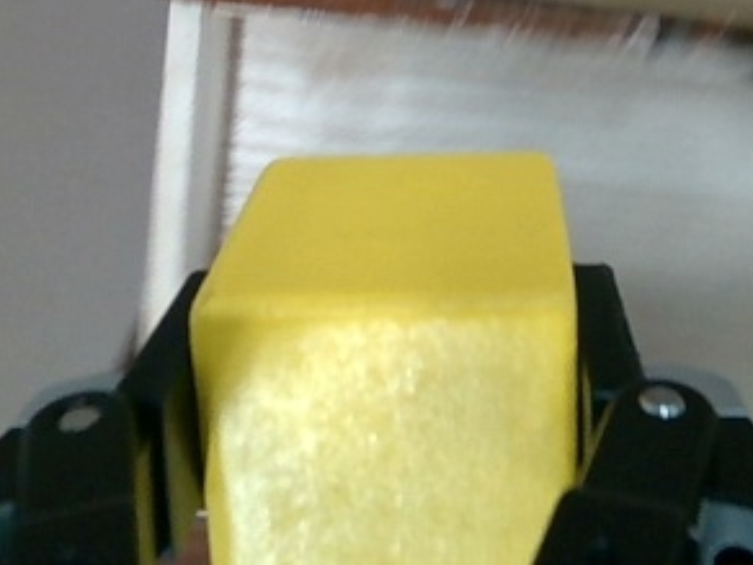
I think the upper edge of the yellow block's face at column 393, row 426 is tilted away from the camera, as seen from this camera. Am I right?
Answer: no
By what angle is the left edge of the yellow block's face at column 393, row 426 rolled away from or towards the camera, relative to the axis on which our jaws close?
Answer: 2 degrees away
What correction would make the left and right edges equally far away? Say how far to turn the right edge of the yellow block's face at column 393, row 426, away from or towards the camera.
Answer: turn it 6 degrees away from the camera
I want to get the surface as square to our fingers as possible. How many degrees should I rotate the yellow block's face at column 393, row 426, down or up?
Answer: turn it 3 degrees up
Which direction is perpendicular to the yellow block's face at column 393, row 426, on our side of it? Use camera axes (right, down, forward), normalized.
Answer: (-0.11, 0.46, -0.88)
